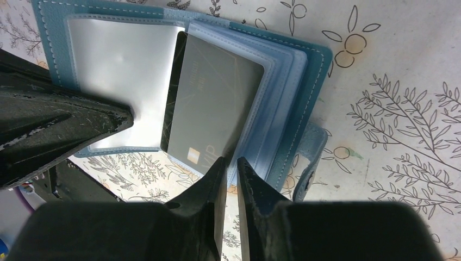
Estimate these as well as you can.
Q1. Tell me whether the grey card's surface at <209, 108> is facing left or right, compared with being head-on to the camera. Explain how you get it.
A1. Normal (right, down, forward): (-0.40, 0.38, -0.84)
Result: Left

